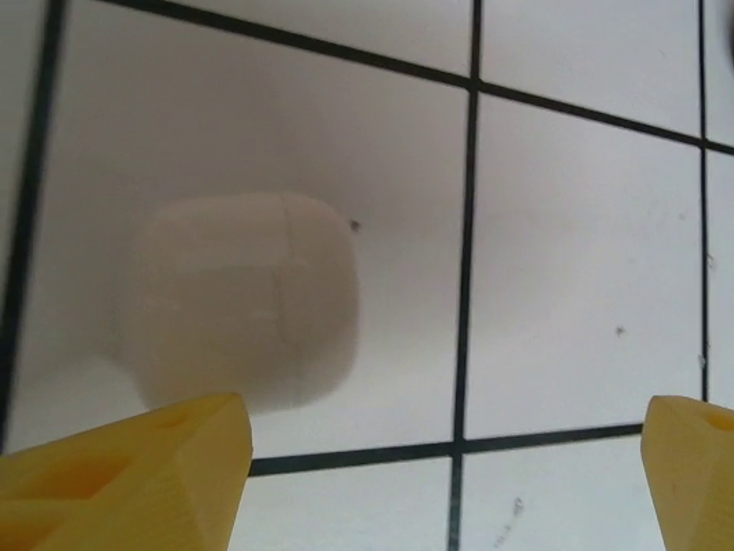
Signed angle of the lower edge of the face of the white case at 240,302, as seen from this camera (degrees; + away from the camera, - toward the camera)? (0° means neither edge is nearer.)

3

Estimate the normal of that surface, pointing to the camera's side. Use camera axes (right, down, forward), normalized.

[0.35, 0.01, -0.94]

